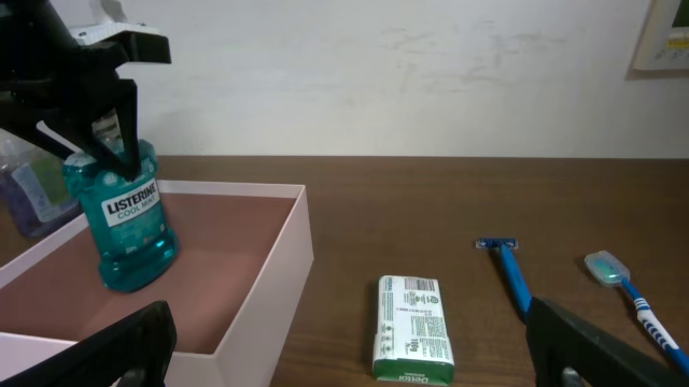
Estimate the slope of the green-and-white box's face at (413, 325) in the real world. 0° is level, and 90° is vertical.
1°
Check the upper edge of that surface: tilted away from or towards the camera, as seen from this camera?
Away from the camera
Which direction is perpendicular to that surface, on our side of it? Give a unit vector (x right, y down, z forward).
(-0.03, -0.88, -0.48)
